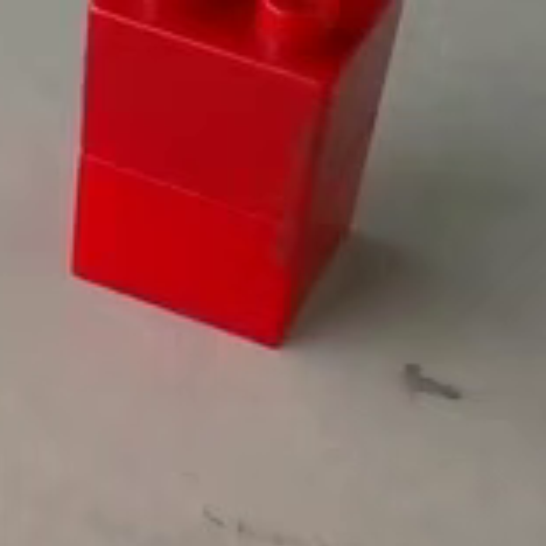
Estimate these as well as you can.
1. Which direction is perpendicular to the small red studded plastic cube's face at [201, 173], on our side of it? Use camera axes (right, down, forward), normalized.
(-0.32, 0.50, -0.81)
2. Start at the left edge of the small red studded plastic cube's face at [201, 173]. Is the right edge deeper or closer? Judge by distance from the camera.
Closer.
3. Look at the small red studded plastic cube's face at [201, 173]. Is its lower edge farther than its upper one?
Yes.
